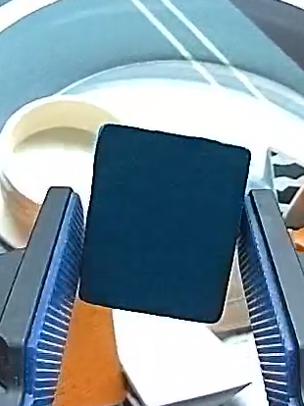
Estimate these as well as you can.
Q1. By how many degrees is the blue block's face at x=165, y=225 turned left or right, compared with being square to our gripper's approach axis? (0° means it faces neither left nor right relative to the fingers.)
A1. Left by 5 degrees

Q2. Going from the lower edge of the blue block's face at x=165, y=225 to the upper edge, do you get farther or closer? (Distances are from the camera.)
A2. Closer

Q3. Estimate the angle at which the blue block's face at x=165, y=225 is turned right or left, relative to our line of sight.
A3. Left by 3 degrees

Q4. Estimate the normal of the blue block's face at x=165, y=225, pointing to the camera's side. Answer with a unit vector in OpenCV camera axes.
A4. x=-0.08, y=0.30, z=-0.95

